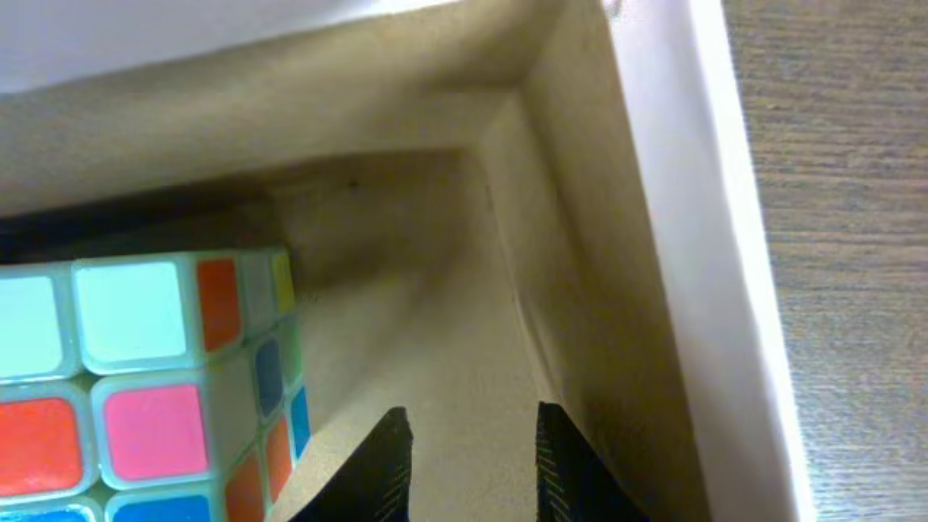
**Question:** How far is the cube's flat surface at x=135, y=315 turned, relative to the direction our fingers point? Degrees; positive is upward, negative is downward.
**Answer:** 25

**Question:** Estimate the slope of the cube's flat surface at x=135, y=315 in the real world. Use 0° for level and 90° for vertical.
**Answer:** 4°

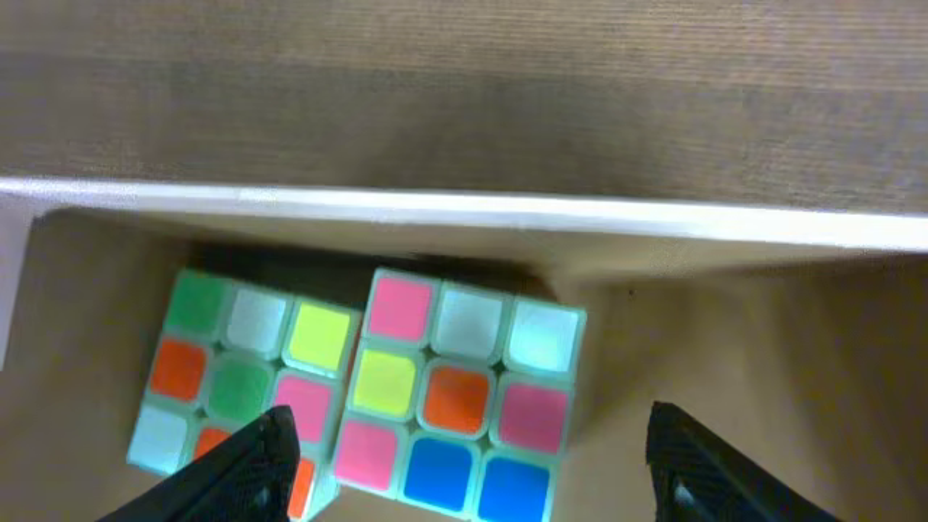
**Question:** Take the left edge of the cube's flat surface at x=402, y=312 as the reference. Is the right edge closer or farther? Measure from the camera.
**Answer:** closer

